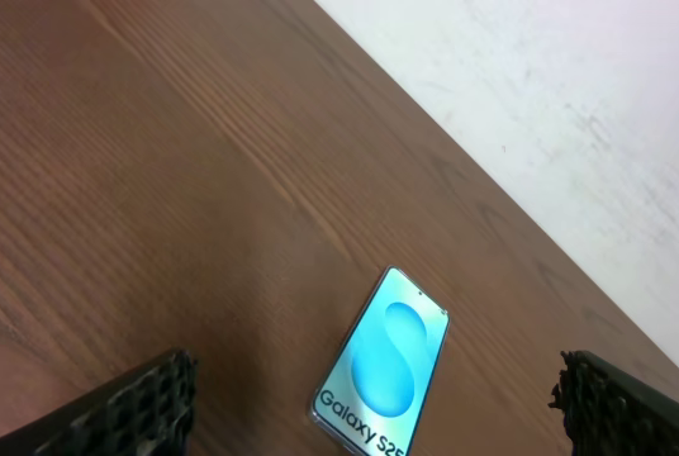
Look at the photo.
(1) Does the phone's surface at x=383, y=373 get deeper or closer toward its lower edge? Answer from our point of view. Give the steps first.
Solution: Normal (right, down, forward): [0.52, -0.57, -0.64]
Result: Closer.
